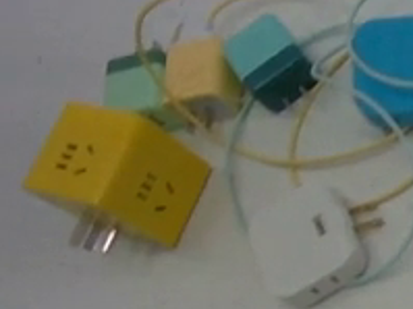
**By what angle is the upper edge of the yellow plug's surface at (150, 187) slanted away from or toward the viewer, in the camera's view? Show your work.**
Normal (right, down, forward): [0.68, 0.10, -0.72]
Result: toward by 9 degrees

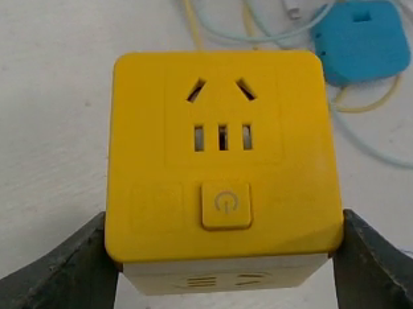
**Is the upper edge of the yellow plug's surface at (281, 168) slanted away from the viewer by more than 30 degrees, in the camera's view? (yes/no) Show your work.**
Normal (right, down, forward): [0.02, -0.36, -0.93]
Result: no

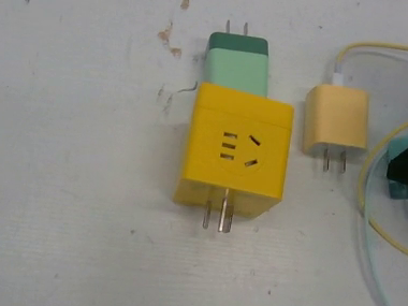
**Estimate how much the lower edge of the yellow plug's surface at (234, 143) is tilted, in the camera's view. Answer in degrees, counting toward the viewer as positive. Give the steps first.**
Normal (right, down, forward): [0.17, -0.32, -0.93]
Result: 20

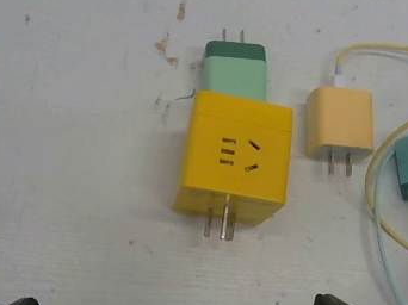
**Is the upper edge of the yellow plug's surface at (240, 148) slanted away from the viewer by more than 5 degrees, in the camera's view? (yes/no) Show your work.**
Normal (right, down, forward): [0.16, -0.34, -0.93]
Result: yes

